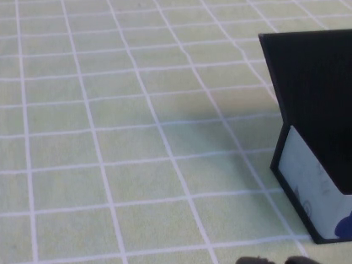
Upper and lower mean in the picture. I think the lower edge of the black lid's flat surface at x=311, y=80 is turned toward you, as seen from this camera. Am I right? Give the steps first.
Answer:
Normal (right, down, forward): [0.10, -0.08, -0.99]
Result: Yep
